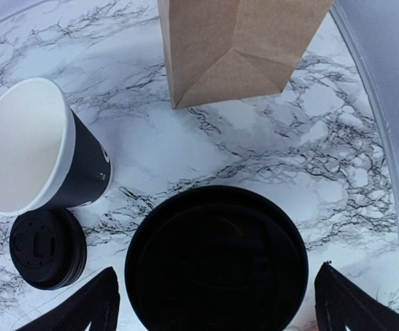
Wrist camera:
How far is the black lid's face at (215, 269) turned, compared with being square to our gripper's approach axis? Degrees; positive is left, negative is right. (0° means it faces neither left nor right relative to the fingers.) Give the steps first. Normal (right, down, forward): (-0.09, -0.20, -0.98)
Fingers: (0.05, -0.44, 0.89)
Result: 2
